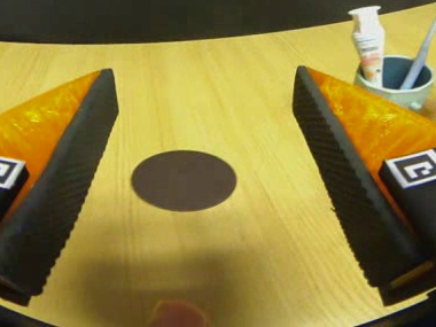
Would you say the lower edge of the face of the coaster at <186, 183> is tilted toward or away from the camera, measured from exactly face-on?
Toward
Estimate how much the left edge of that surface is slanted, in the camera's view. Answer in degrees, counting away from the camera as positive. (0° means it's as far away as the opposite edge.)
-3
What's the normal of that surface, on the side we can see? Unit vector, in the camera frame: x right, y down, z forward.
[0.08, -0.63, -0.77]
